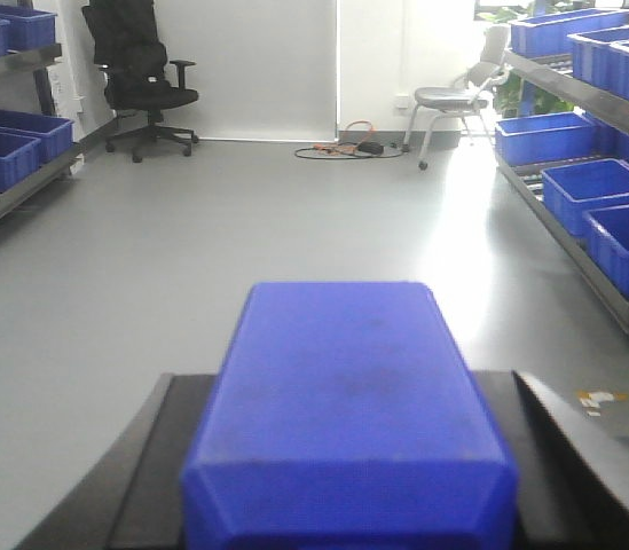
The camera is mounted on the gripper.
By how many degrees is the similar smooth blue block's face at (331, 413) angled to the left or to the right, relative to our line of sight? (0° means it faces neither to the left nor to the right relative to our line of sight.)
2° left
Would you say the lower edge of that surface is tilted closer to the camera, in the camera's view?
yes
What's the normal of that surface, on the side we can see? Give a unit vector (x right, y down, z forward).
x=-0.04, y=-0.89, z=-0.46
